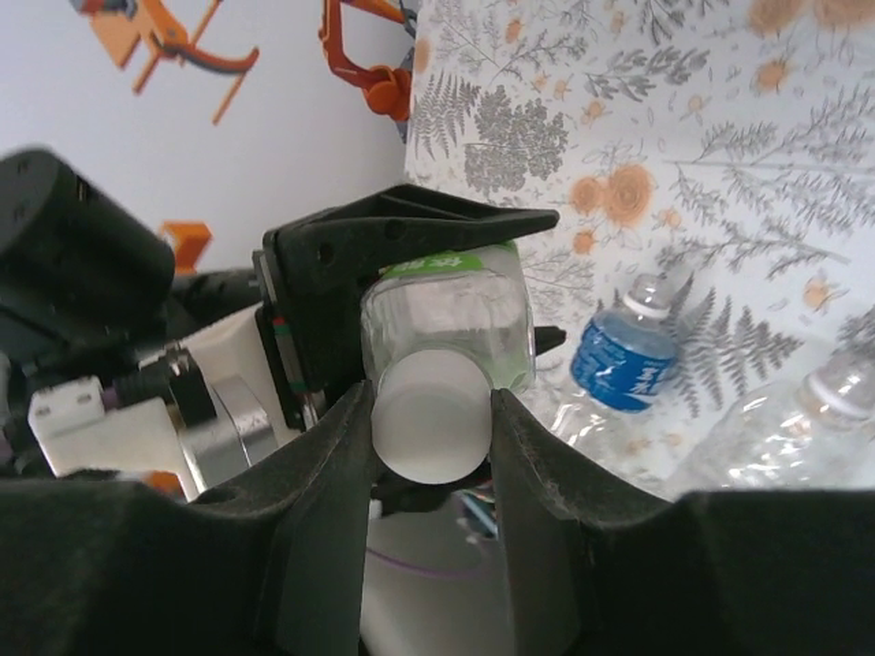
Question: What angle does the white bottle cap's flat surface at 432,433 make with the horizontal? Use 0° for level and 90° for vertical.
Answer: 56 degrees

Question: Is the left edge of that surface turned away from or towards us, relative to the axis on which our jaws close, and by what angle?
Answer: away from us by 3 degrees

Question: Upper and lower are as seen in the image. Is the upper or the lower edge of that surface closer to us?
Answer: the upper edge

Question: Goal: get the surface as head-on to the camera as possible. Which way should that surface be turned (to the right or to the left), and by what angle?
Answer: turn it to the right by 4 degrees

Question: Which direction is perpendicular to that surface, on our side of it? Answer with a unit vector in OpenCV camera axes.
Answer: x=-0.06, y=0.37, z=-0.93

